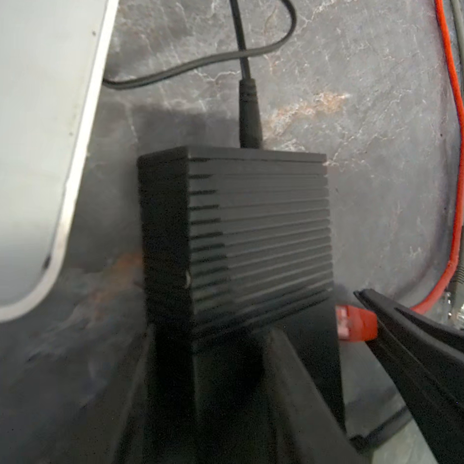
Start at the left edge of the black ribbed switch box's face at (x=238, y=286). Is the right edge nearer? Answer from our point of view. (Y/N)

N

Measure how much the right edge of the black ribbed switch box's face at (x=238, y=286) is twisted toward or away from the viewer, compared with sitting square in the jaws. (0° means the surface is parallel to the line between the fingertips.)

34° away from the viewer.

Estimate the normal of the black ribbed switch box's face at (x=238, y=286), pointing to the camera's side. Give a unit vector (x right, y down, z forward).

[0.64, 0.02, -0.77]

